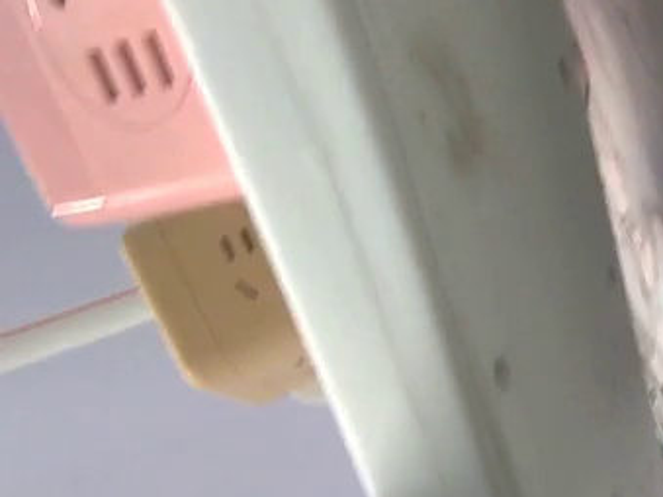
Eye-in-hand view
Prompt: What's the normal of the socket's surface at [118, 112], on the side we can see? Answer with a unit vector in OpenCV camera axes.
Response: x=-0.51, y=0.28, z=-0.81

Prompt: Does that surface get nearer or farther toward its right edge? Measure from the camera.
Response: nearer

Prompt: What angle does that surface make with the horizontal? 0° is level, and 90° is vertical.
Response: 61°

